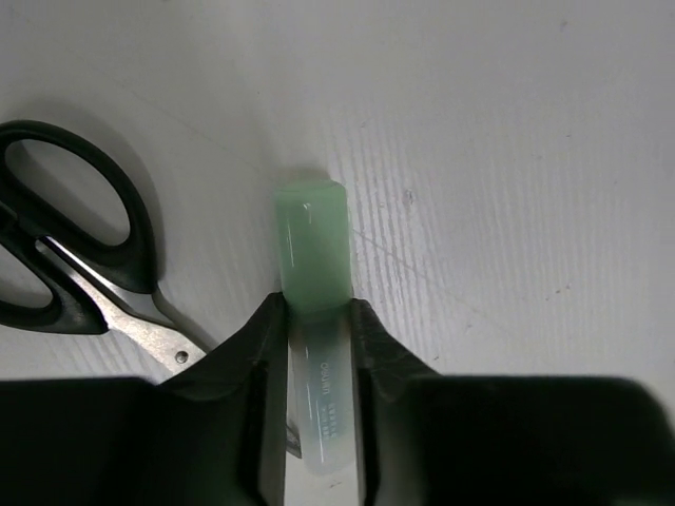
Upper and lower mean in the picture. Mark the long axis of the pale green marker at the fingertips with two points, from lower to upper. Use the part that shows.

(326,473) and (311,180)

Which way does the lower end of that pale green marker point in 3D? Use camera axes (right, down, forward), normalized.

(0.03, 0.94, 0.33)

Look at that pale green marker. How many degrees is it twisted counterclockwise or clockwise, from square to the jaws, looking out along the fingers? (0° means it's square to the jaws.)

counterclockwise by 1 degree

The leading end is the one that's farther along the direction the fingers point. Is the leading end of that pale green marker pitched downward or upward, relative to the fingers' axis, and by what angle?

upward by 59 degrees

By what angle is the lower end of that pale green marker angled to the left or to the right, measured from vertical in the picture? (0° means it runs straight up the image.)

to the right by 3 degrees

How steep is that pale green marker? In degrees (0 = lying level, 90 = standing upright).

1 degree

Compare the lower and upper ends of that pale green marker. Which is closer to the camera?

the upper end

